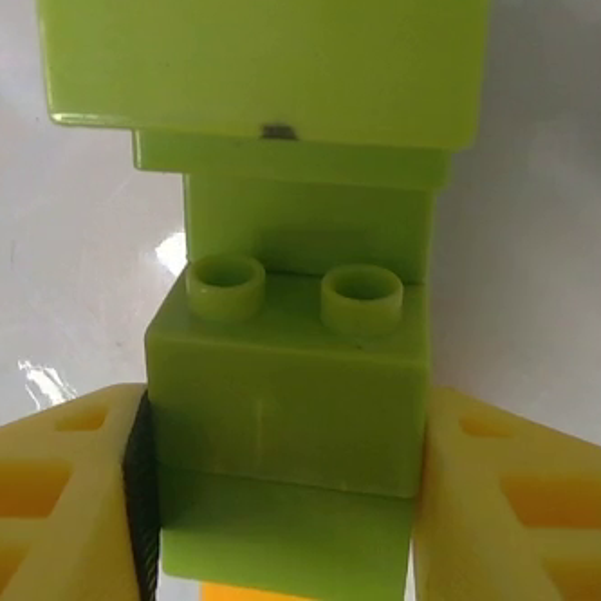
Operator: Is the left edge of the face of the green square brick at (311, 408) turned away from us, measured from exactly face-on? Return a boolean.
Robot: True
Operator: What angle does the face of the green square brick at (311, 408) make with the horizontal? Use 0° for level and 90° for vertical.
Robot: 18°
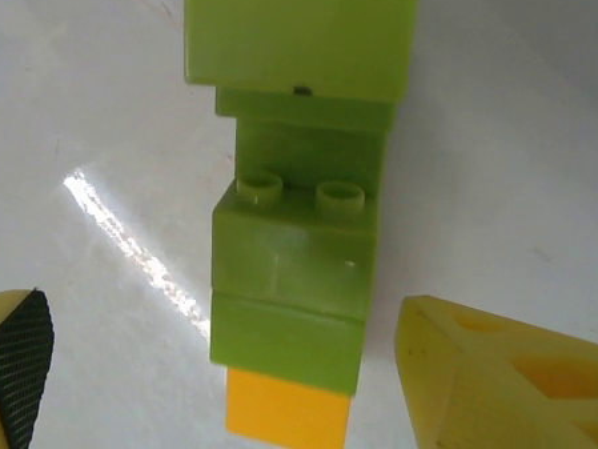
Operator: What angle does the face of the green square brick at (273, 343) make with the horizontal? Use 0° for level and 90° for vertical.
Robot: 13°
